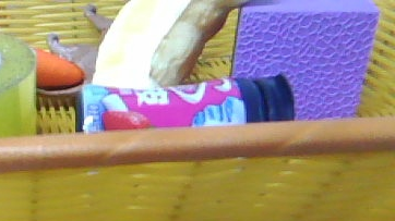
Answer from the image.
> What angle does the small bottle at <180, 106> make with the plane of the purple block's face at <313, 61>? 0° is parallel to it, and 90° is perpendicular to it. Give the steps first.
Ends: left <76, 112>; right <295, 98>
Axis, right to left (right, down, forward): x=-0.97, y=0.02, z=-0.22
Other normal: x=-0.04, y=0.36, z=-0.93
Result: 15 degrees.
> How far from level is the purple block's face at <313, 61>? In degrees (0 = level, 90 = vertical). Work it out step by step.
Normal (right, down, forward): x=-0.04, y=0.36, z=-0.93
Up: x=0.14, y=-0.90, z=-0.40
Result: 87 degrees.
